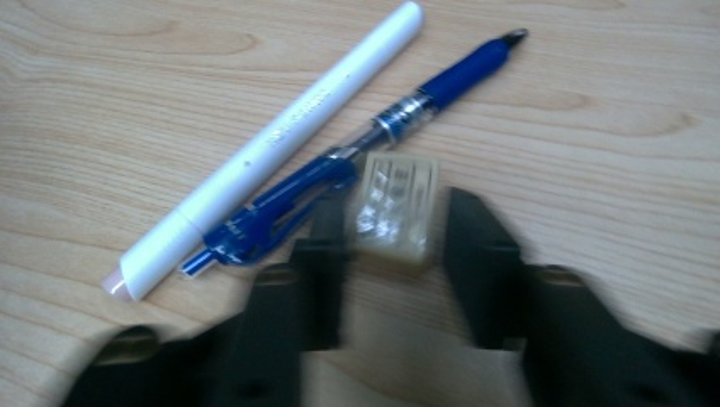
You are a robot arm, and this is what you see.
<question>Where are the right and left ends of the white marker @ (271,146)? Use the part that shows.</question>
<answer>(420,8) and (113,295)</answer>
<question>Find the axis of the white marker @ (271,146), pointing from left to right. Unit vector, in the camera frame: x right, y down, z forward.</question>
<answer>x=0.62, y=-0.71, z=0.33</answer>
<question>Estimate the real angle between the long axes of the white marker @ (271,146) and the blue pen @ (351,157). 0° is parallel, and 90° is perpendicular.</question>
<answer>11 degrees</answer>
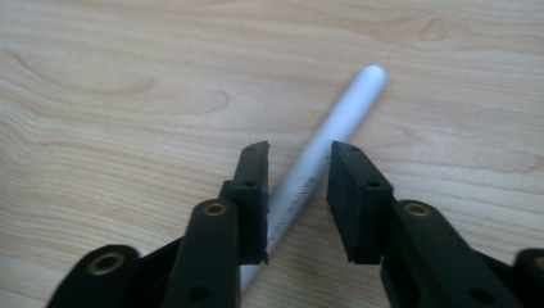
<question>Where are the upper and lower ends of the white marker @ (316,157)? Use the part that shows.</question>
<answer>(378,65) and (258,244)</answer>
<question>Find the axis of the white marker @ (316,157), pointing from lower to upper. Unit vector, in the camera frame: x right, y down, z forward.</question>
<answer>x=0.57, y=-0.80, z=0.17</answer>
